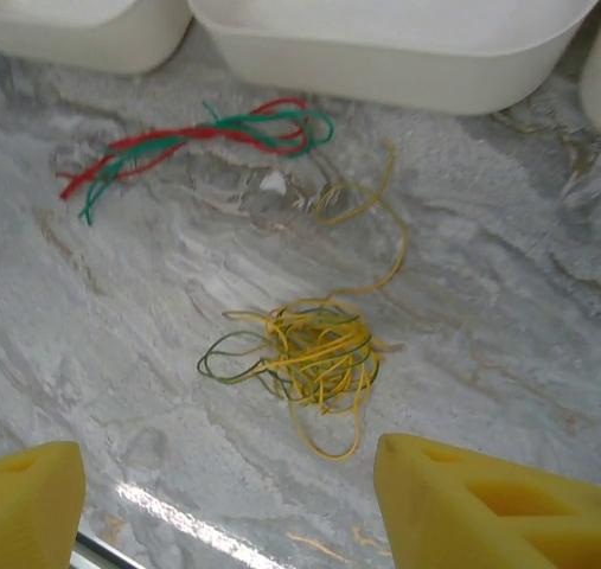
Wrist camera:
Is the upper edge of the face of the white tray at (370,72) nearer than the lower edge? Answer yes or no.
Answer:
yes
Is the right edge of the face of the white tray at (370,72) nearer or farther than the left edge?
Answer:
nearer
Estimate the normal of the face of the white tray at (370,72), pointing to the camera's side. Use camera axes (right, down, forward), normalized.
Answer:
x=-0.32, y=0.94, z=-0.09
